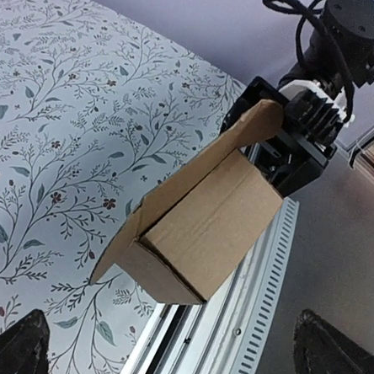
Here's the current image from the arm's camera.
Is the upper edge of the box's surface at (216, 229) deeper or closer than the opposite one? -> deeper
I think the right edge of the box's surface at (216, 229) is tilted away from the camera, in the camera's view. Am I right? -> yep
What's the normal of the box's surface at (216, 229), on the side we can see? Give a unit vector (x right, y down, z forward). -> x=0.37, y=-0.37, z=-0.86
